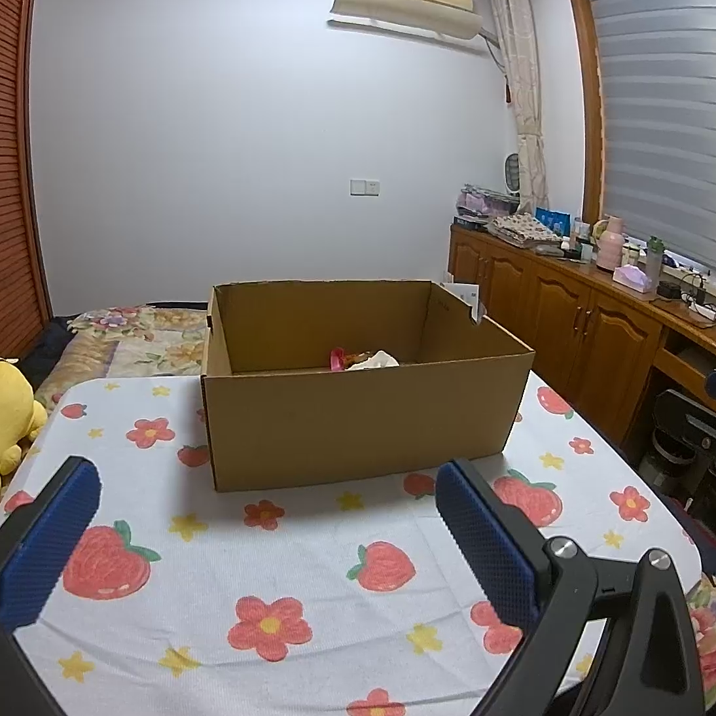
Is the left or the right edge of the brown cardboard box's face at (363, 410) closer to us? the left edge
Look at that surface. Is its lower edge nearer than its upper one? no
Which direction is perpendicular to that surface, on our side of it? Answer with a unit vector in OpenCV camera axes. [0.30, 0.49, -0.82]
